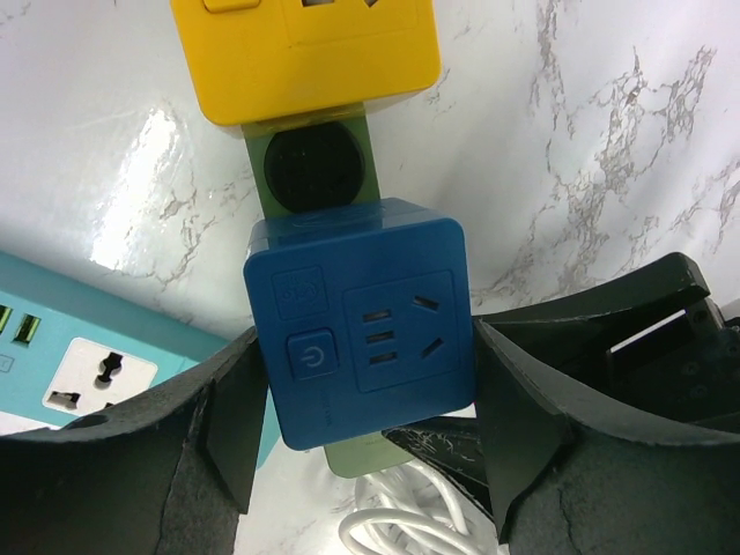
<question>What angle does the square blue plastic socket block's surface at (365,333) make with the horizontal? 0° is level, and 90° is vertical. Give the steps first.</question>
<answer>Normal (right, down, forward): (0.19, 0.28, -0.94)
Up: (0.27, 0.31, -0.91)
Result: 5°.</answer>
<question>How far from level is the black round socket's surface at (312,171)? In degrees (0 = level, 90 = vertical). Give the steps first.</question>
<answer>Normal (right, down, forward): (0.18, 0.30, -0.94)
Up: (0.27, 0.31, -0.91)
Result: 6°.</answer>
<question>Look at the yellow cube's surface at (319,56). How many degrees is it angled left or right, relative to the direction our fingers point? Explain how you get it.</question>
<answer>Normal (right, down, forward): (0.09, 0.34, -0.94)
Fingers: (0.01, -0.77, 0.64)
Result: 7° right.</answer>
